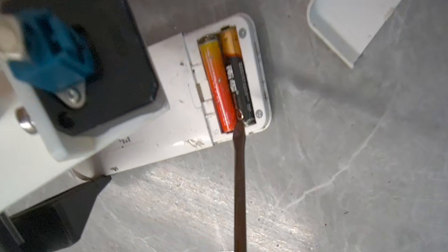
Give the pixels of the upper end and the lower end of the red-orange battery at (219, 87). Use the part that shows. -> (206, 35) and (231, 132)
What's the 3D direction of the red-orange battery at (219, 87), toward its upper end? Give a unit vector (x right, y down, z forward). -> (-0.28, -0.96, -0.03)
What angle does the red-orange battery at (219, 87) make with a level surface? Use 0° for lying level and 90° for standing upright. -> 2°.
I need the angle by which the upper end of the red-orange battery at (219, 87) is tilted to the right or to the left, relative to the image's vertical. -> To the left by 14°.
